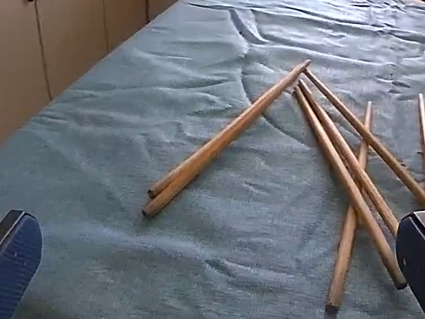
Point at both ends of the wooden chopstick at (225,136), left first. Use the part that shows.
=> (141,211) and (309,60)
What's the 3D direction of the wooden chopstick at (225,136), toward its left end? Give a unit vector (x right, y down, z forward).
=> (-0.57, 0.53, -0.63)
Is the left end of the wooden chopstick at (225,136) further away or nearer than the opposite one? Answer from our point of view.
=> nearer
